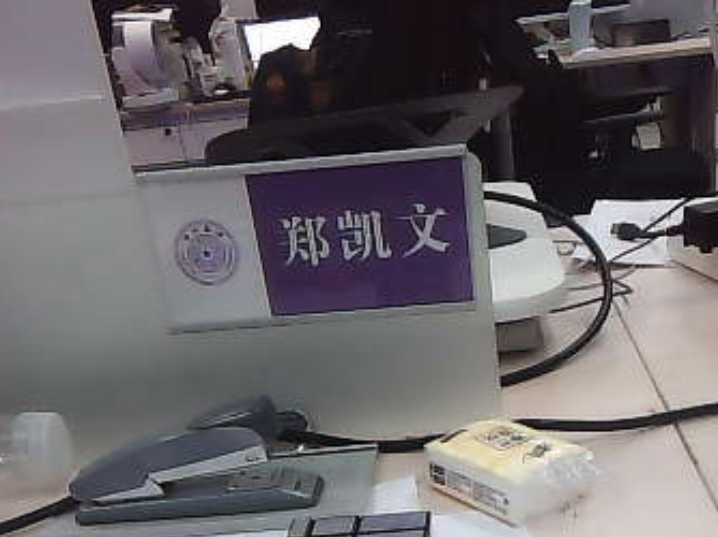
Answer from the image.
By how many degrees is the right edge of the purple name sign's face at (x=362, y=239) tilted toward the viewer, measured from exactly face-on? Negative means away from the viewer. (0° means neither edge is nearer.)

6

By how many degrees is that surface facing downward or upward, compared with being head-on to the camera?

14° downward

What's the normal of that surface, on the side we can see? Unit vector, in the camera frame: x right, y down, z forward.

x=-0.10, y=0.27, z=-0.96

